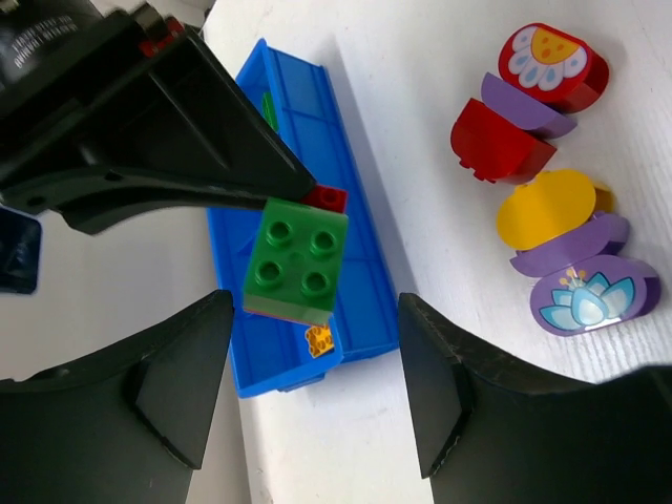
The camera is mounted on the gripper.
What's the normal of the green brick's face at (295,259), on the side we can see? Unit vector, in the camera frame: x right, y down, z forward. (0.10, -0.32, -0.94)
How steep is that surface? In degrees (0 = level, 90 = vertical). 58°
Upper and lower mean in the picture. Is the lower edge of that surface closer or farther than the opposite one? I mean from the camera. closer
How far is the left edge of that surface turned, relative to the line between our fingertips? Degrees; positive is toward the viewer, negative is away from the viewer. 5
